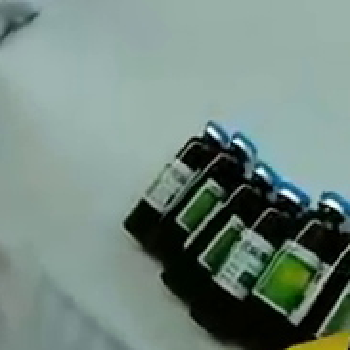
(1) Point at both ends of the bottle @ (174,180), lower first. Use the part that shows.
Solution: (130,234) and (220,127)
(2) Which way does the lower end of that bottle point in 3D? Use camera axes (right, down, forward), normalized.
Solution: (-0.67, 0.74, -0.04)
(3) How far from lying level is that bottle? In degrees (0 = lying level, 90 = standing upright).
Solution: 1 deg.
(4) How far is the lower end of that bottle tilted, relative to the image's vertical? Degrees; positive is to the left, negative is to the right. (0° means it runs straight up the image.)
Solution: 40
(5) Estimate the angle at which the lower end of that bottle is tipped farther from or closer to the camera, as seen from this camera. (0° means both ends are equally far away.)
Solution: 2 deg closer.
